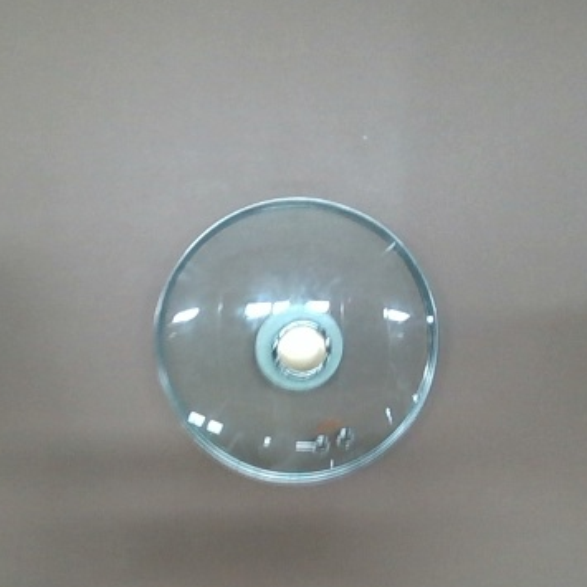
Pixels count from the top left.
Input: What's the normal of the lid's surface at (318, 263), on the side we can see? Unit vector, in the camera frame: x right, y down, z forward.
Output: x=0.07, y=-0.01, z=-1.00
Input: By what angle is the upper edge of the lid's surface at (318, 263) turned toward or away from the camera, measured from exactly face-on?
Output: Away from the camera by 3°
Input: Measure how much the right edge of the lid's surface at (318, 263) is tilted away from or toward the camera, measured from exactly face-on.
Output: Away from the camera by 6°
